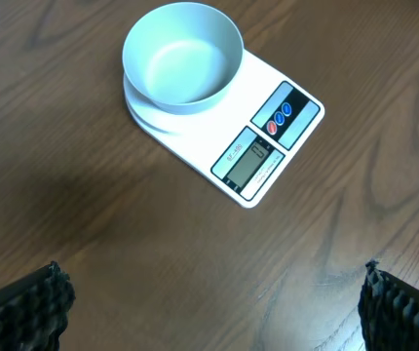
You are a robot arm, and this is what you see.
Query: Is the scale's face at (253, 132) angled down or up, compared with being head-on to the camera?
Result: up
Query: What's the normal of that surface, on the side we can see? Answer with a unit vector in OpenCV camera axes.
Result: [0.05, -0.22, -0.98]
